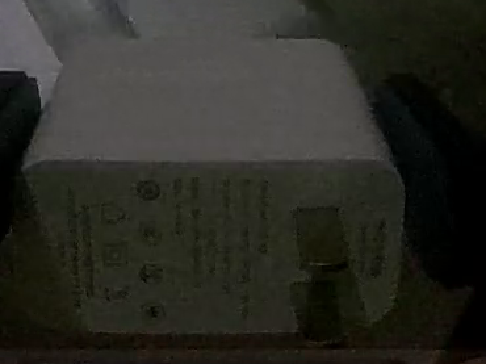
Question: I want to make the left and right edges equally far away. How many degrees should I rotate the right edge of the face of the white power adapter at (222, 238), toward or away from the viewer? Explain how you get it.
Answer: Normal (right, down, forward): (-0.01, 0.31, -0.95)
Result: turn it 2° away from the viewer

